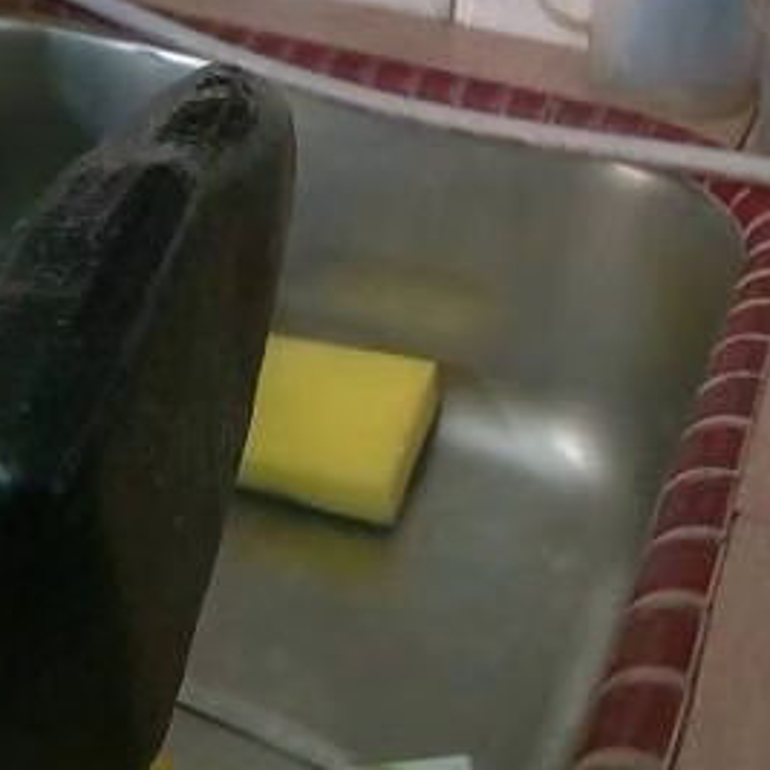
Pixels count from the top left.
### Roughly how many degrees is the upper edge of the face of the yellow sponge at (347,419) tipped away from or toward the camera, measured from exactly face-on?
Away from the camera by 35°.

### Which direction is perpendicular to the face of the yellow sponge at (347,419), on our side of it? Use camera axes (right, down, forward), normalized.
x=-0.04, y=-0.59, z=-0.81

